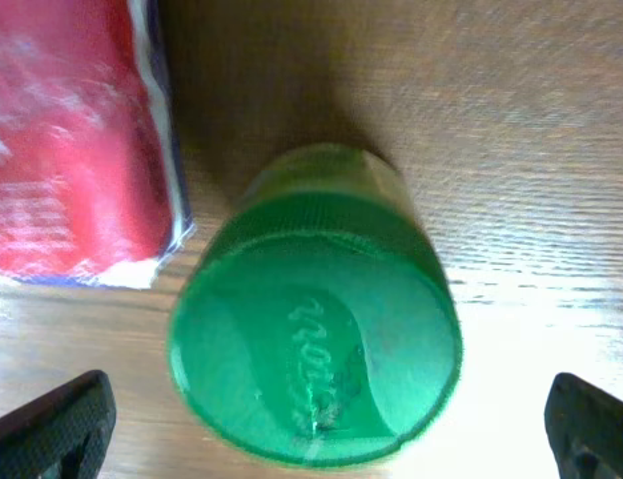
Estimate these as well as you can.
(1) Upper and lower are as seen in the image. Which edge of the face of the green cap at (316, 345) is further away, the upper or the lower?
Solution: lower
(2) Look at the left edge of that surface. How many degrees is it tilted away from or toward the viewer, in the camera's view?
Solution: 2 deg away
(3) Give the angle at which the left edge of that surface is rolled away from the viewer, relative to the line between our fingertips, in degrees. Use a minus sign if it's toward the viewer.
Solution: 1
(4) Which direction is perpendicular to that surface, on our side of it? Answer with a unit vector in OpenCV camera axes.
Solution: [-0.05, 0.27, -0.96]
